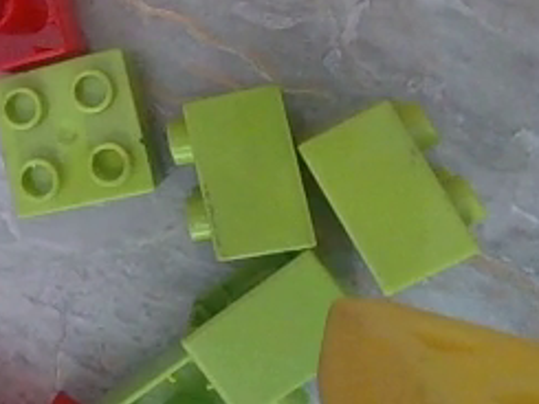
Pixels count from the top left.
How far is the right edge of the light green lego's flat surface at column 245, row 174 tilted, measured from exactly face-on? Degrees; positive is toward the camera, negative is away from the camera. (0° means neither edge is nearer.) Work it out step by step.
Normal (right, down, forward): x=-0.02, y=0.14, z=-0.99
Result: 3
